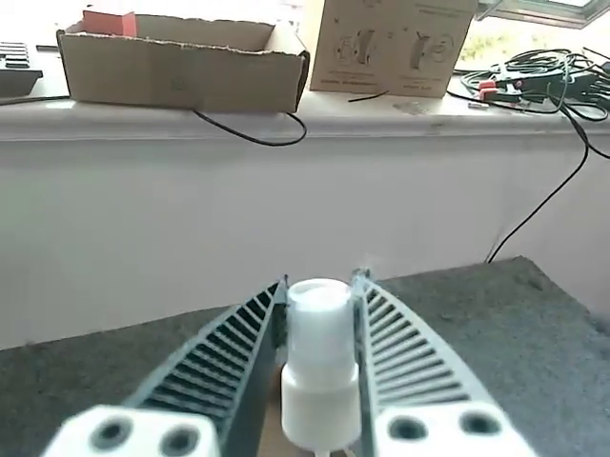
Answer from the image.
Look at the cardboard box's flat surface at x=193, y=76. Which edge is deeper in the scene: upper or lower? lower
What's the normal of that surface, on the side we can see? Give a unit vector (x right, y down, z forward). x=0.18, y=0.75, z=-0.64
